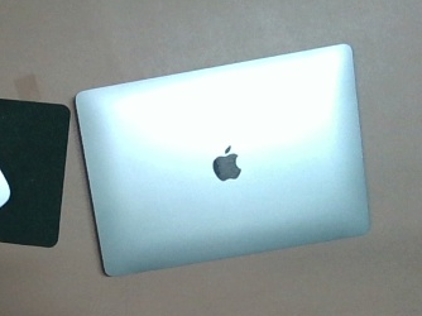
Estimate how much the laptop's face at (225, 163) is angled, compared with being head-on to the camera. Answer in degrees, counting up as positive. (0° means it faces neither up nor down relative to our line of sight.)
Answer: -1
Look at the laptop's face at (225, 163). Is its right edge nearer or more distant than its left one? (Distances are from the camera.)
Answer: more distant
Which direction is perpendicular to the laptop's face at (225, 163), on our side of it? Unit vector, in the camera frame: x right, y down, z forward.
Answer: [0.26, 0.00, -0.97]
